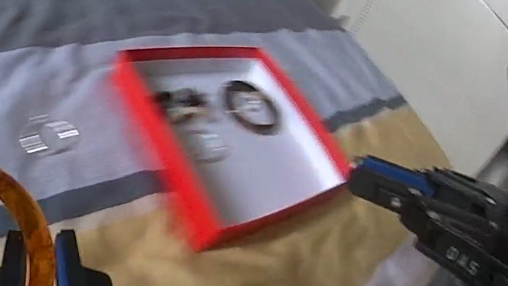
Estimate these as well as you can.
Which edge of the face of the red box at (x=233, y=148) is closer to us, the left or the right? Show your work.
Normal (right, down, forward): (0.51, -0.61, -0.61)
Result: left

